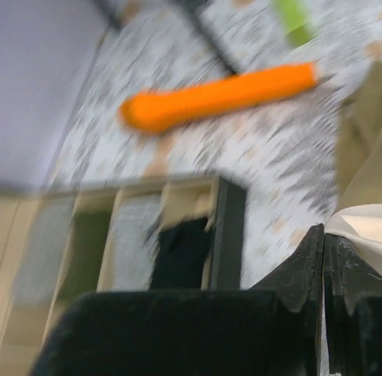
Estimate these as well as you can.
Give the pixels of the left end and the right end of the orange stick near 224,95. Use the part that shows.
122,120 and 316,73
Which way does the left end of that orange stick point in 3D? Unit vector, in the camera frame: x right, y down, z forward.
x=-0.82, y=0.17, z=0.54
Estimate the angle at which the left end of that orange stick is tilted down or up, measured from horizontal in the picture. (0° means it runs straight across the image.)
down by 14°
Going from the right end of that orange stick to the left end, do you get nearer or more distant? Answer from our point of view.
more distant
